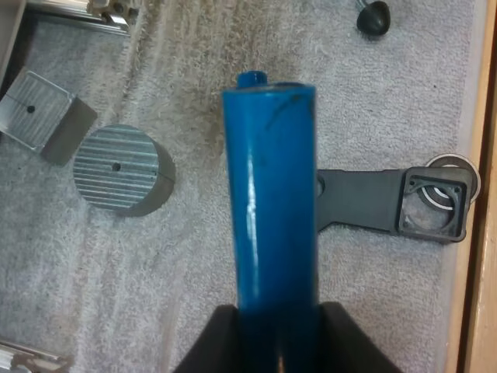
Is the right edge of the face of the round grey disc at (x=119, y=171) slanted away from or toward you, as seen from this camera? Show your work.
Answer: Normal (right, down, forward): (-0.14, -0.15, -0.98)
Result: toward me
